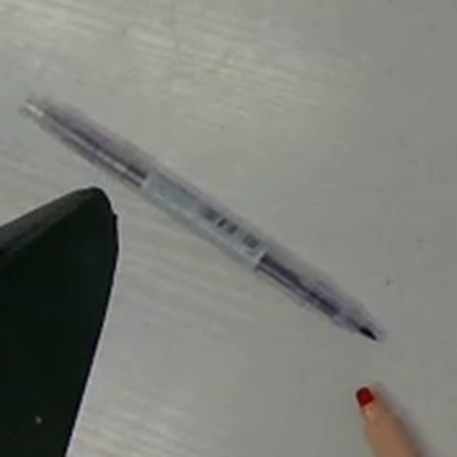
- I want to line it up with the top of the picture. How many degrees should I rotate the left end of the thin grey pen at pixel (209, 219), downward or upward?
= turn it down by 34 degrees
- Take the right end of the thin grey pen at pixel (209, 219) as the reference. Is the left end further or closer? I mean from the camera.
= further
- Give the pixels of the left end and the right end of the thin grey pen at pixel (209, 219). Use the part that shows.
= (29, 99) and (382, 333)
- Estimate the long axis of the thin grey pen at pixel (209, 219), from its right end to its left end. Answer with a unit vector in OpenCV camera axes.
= x=-0.80, y=-0.54, z=0.26
